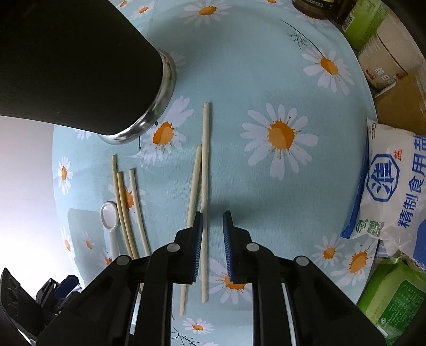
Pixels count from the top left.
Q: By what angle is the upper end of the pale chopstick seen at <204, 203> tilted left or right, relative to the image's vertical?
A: 1° right
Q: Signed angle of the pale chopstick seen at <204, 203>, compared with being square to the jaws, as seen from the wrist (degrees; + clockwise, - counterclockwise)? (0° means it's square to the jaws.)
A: 1
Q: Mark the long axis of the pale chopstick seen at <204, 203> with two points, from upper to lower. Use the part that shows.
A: <206, 102> and <204, 303>
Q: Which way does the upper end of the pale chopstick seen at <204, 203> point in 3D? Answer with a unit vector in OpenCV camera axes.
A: [0.02, -1.00, -0.03]
